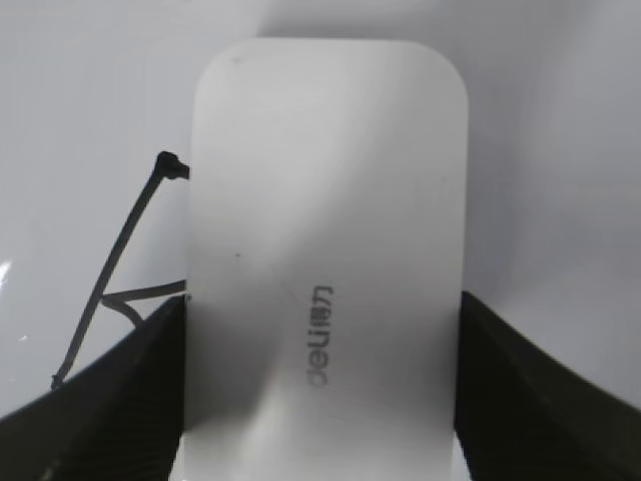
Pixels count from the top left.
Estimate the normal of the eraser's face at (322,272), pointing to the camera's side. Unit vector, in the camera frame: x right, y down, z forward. (-0.02, 0.04, -1.00)
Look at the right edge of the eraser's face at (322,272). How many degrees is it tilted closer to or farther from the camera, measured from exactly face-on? Closer by 1 degree.
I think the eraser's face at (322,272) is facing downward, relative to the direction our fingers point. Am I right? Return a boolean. False
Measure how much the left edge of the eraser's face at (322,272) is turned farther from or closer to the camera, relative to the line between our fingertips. Farther by 3 degrees.
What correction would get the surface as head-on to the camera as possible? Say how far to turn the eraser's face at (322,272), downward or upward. Turn it up by 6 degrees.
